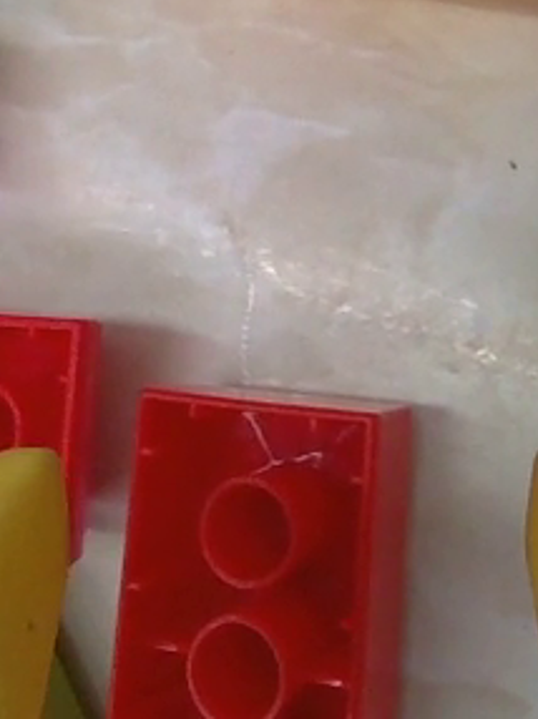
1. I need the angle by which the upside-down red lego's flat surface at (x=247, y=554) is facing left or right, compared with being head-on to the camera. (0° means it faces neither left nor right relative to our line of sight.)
left by 19 deg
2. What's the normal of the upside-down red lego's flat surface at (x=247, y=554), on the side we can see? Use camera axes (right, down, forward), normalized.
(-0.31, 0.02, -0.95)
